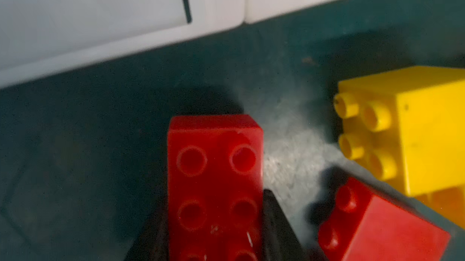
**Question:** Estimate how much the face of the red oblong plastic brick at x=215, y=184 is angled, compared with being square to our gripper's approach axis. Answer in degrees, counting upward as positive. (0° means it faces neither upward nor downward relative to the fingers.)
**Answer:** 28

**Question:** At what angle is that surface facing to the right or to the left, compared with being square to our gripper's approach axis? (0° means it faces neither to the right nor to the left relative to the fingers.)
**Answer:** 0 degrees

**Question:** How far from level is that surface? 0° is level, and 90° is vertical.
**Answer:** 7 degrees

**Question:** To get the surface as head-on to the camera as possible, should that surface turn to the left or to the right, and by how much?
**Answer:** turn it 1 degree left

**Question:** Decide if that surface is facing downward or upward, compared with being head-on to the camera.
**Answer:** down

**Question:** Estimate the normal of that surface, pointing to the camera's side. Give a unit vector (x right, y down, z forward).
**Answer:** (0.09, 0.25, -0.97)

